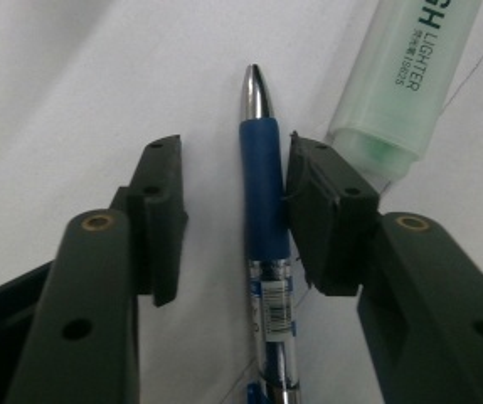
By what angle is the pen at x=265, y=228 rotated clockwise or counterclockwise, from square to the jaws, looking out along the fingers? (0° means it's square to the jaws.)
4 degrees counterclockwise

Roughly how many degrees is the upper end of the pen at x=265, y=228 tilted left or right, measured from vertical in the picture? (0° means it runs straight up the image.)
4 degrees left

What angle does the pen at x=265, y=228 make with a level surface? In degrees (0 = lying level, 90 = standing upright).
2 degrees

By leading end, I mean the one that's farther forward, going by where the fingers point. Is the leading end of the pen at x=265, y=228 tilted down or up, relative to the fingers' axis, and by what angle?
70 degrees up

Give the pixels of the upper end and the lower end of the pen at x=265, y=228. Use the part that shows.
x=253, y=64 and x=278, y=403

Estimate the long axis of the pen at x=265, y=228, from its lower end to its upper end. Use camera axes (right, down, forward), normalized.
(-0.07, -1.00, 0.03)

